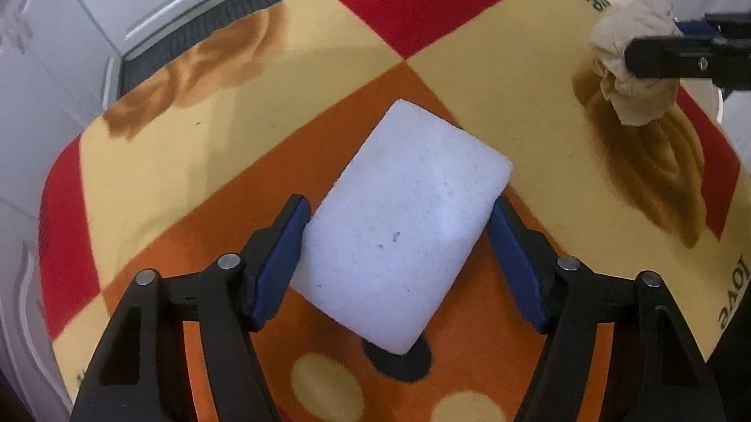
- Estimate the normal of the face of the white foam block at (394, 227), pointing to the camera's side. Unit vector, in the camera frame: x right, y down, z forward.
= x=-0.07, y=-0.18, z=-0.98
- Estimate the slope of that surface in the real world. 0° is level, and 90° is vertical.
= 5°
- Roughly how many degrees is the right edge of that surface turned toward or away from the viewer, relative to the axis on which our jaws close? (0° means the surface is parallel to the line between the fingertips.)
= Toward by 1°
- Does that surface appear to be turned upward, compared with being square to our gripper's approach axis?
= Yes
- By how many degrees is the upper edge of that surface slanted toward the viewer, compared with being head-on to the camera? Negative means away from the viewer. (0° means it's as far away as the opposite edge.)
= -7
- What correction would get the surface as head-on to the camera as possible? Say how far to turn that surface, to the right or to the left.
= 0°
